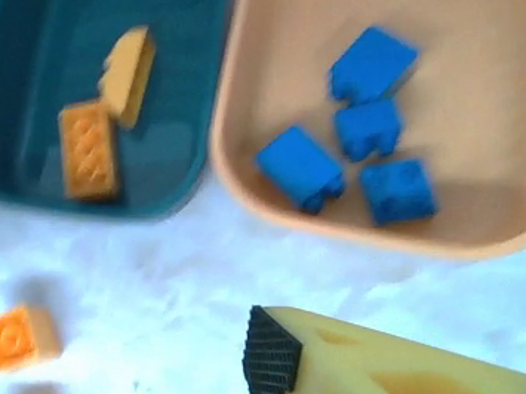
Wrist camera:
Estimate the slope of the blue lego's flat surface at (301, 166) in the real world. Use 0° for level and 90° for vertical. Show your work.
Normal (right, down, forward): x=-0.09, y=-0.27, z=-0.96
Up: x=-0.08, y=-0.25, z=-0.97
Result: 2 degrees.
